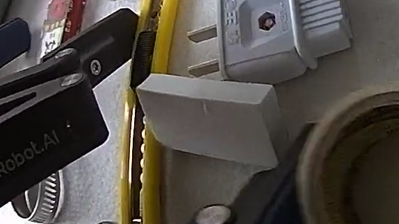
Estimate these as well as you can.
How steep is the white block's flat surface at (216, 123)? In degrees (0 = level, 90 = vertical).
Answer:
50°.
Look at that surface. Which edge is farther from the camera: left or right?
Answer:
Left.
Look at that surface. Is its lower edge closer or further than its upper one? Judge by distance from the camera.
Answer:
Further.
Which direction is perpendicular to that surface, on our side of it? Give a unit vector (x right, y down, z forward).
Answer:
x=-0.54, y=0.58, z=-0.61
